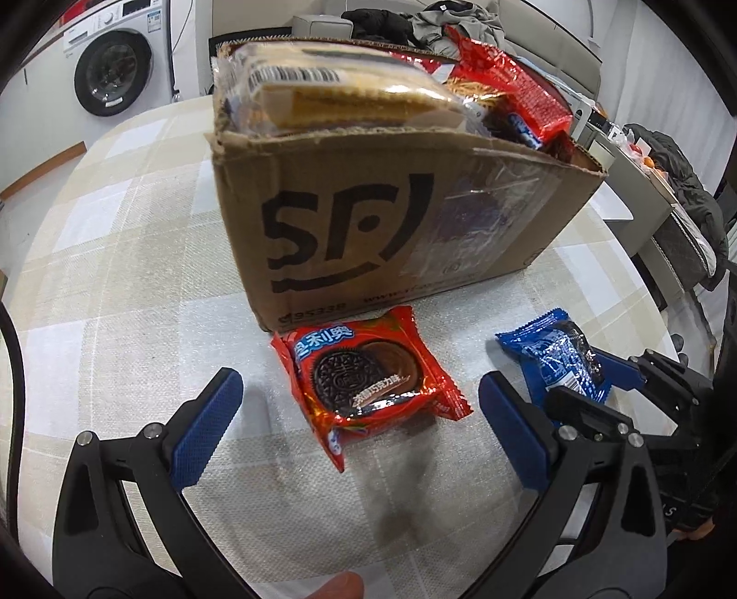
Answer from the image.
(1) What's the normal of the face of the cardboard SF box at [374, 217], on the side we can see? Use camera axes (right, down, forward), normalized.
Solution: x=0.34, y=0.85, z=-0.40
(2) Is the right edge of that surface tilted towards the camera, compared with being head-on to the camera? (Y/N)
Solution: N
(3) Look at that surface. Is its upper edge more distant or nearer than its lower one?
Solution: Nearer.
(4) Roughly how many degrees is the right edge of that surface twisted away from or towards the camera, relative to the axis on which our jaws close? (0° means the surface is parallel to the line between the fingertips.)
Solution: Away from the camera by 19 degrees.
